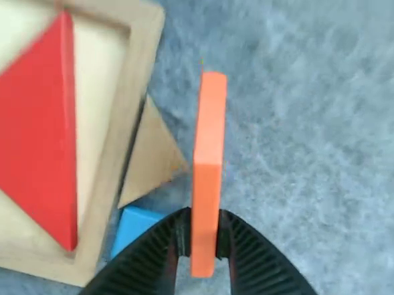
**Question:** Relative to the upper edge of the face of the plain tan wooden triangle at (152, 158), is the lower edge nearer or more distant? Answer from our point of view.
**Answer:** more distant

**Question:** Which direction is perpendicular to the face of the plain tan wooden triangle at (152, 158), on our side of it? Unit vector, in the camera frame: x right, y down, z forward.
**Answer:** [-0.01, 0.16, -0.99]

